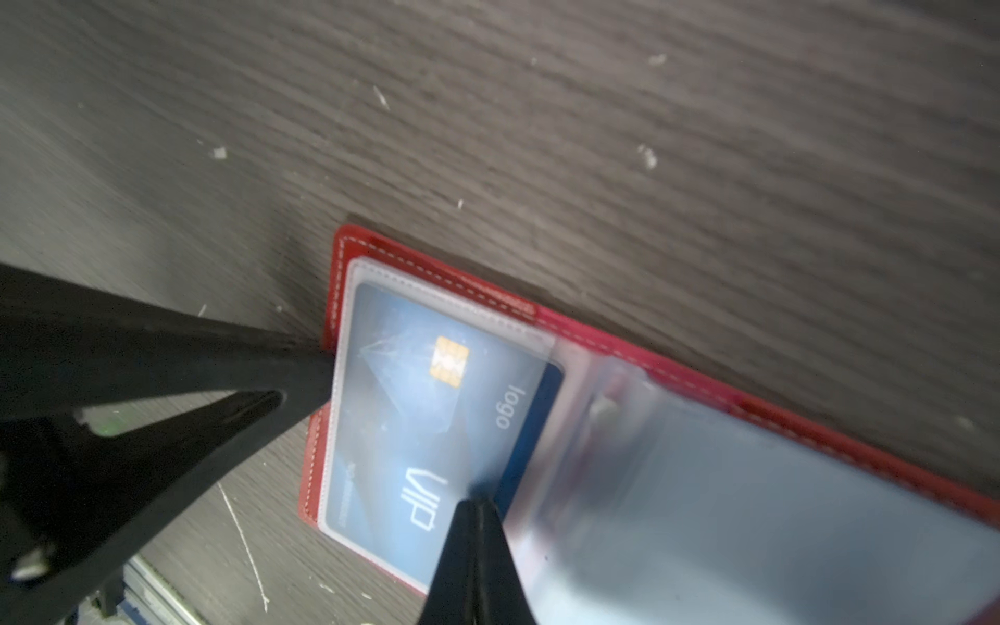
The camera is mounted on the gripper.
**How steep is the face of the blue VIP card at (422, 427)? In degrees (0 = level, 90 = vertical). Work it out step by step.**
Normal (right, down, forward): [-0.27, 0.23, -0.94]
Up: [-0.32, 0.28, -0.91]
Result: 4°

